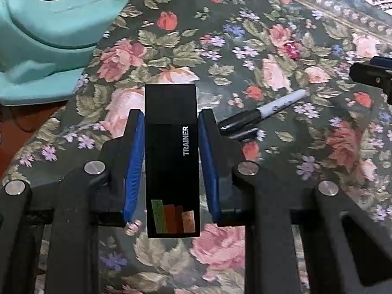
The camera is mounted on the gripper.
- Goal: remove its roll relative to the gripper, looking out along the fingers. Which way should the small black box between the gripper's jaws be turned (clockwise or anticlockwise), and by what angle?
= 0°
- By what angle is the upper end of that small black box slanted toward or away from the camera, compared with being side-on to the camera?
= away by 3°
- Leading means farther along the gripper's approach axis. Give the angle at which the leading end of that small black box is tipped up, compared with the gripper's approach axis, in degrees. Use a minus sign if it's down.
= 48
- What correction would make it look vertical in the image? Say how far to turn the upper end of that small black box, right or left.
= 0°
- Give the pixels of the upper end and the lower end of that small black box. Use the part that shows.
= [171, 84] and [171, 237]
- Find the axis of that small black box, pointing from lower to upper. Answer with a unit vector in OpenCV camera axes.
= x=-0.02, y=-0.99, z=0.10
